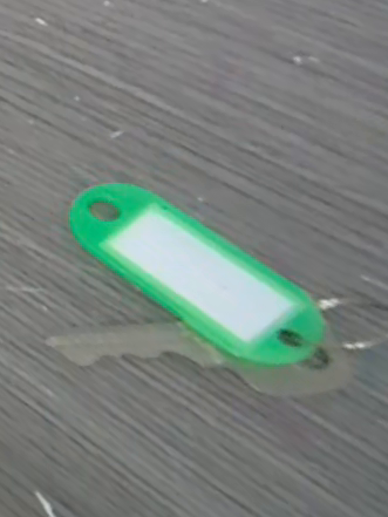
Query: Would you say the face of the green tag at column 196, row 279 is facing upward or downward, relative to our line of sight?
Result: Up.
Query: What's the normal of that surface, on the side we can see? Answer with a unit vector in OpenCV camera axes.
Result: x=0.27, y=-0.41, z=-0.87
